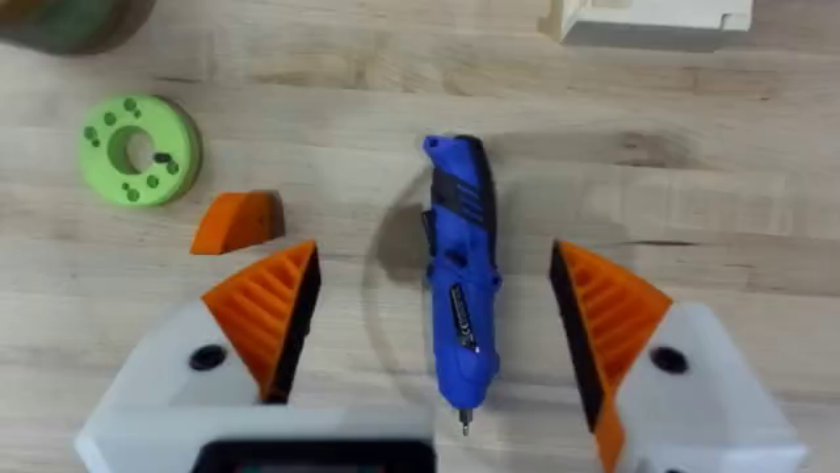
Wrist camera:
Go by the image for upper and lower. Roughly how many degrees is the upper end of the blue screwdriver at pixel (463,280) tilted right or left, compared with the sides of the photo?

1 degree left

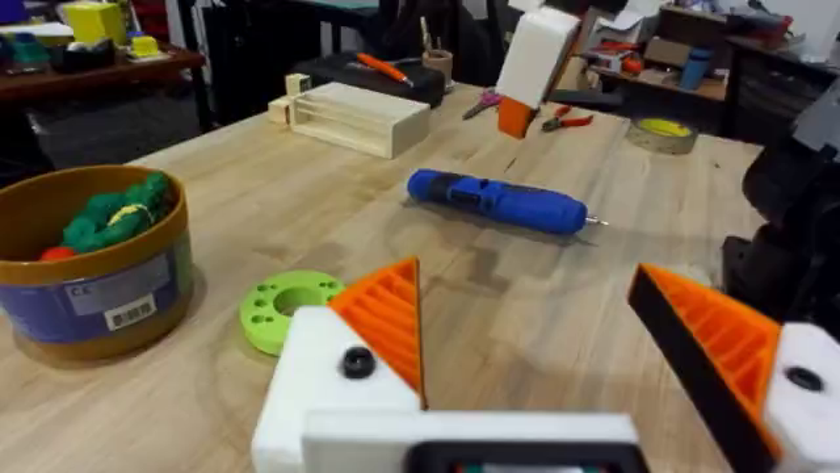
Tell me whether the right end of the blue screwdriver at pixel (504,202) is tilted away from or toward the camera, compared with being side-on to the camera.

Toward the camera

